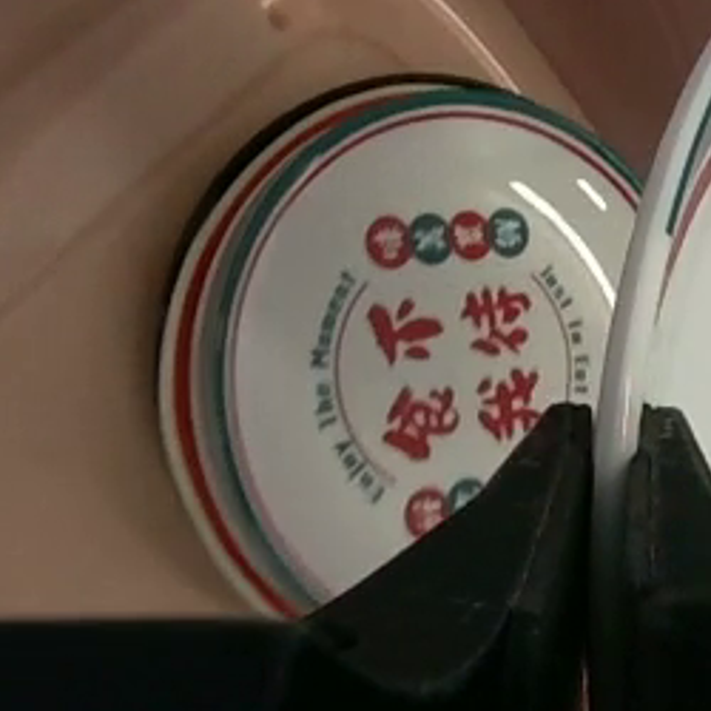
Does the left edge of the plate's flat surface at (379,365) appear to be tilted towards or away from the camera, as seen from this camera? Towards the camera
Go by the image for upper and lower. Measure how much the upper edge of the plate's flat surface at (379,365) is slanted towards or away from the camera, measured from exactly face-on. 2° away from the camera
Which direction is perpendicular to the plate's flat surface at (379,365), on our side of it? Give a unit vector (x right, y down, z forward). [0.41, -0.03, -0.91]
